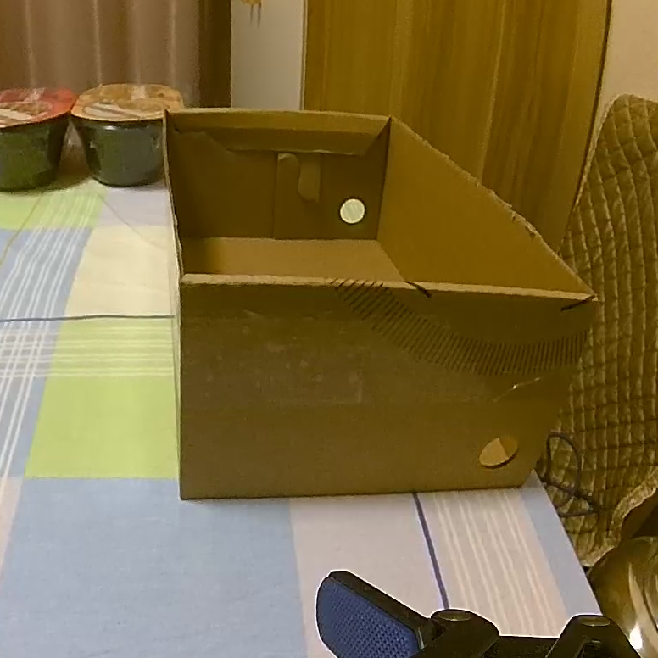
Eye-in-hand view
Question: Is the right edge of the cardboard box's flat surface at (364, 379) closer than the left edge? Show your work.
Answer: Normal (right, down, forward): [0.23, 0.54, -0.81]
Result: no

